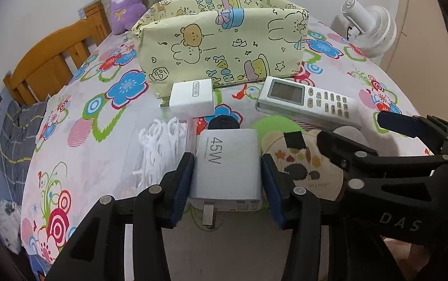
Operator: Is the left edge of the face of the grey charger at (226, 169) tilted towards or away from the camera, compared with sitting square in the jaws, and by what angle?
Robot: away from the camera by 4 degrees
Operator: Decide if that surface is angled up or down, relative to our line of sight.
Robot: up
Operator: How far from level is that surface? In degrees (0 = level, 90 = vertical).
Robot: 3 degrees
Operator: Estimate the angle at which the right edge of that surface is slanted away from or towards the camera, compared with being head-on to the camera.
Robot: towards the camera by 4 degrees
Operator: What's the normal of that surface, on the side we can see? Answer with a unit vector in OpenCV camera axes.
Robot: x=-0.07, y=-0.58, z=-0.81
